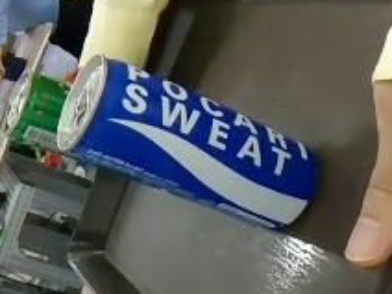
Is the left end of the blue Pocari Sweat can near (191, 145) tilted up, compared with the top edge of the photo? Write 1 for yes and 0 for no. 1
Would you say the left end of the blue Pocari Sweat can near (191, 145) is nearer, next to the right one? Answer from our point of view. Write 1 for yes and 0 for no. 1
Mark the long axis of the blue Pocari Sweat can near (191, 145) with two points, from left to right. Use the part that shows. (66, 100) and (313, 196)
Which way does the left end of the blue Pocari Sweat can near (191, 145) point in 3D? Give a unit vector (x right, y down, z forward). (-0.86, -0.34, -0.37)
